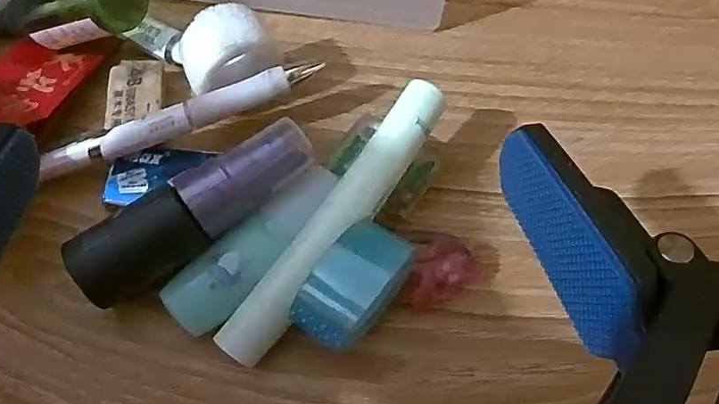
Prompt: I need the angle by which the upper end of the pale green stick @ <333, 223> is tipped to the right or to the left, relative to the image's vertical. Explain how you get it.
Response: Ends: upper <432, 84>; lower <223, 352>
Result: 38 degrees to the right.

